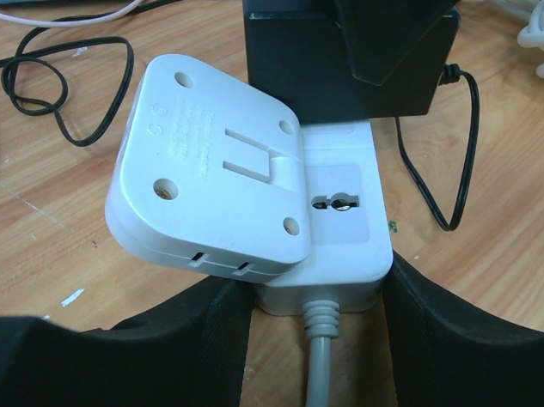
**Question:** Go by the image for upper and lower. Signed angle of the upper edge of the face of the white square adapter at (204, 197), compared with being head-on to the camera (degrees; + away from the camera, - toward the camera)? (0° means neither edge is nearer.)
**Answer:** 33

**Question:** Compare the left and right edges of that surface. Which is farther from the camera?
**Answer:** Right

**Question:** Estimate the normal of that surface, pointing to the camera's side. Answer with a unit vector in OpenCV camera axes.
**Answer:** x=0.51, y=-0.49, z=-0.71

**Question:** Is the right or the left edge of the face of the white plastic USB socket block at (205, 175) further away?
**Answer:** Right

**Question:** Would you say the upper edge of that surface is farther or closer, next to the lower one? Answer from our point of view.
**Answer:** Farther

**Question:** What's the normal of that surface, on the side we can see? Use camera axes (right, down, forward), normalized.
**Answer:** x=0.52, y=-0.49, z=-0.71

